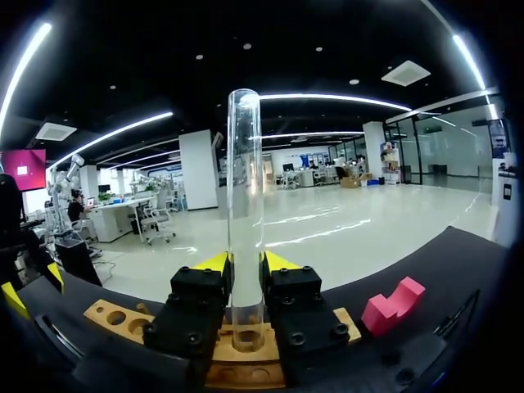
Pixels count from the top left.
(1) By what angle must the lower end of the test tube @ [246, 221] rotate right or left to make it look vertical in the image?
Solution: Turn it left by 2 deg.
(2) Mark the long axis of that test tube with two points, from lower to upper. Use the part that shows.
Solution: [250, 351] and [243, 89]
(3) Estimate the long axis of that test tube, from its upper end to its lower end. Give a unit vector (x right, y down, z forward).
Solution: x=0.03, y=1.00, z=-0.02
